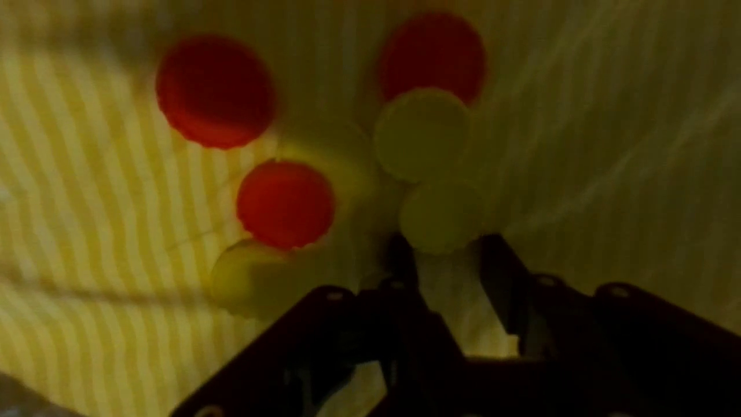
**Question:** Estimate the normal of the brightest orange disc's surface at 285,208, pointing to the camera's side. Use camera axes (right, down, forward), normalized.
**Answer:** (0.10, 0.35, -0.93)

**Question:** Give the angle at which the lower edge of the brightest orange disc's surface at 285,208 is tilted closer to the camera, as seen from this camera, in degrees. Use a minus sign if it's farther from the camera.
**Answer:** -21

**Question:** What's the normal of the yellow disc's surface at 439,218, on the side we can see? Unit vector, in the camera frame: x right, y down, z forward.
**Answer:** (0.06, 0.35, -0.94)

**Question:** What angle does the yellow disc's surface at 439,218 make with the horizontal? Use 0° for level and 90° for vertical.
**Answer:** 5°

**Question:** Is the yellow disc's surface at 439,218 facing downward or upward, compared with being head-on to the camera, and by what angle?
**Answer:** 22° down

